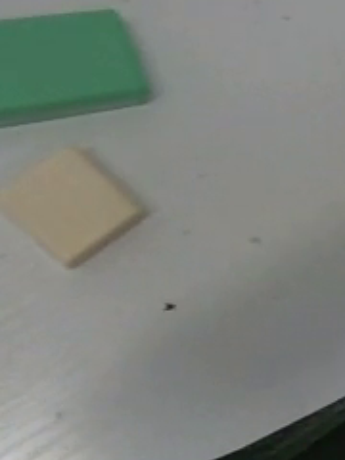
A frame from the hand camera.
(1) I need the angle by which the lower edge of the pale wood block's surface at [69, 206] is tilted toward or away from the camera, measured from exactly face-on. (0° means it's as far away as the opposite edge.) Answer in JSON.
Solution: {"direction": "toward", "degrees": 12}
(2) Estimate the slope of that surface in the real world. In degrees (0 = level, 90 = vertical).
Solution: 1 degree
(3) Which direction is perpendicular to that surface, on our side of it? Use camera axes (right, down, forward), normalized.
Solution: (0.02, -0.19, -0.98)
